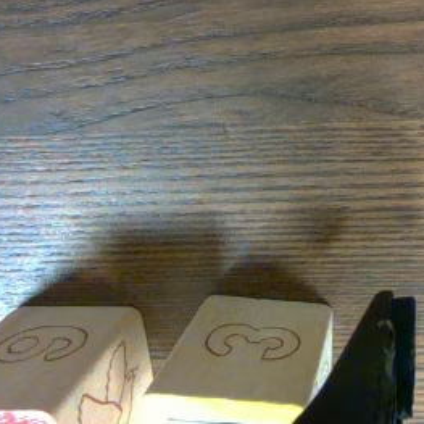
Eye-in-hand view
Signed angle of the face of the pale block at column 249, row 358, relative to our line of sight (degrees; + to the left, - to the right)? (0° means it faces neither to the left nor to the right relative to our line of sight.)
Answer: 8
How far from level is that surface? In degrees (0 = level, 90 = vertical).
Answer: 84 degrees
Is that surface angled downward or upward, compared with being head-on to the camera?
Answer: upward
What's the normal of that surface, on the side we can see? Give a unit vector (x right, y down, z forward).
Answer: [-0.10, -0.86, -0.50]
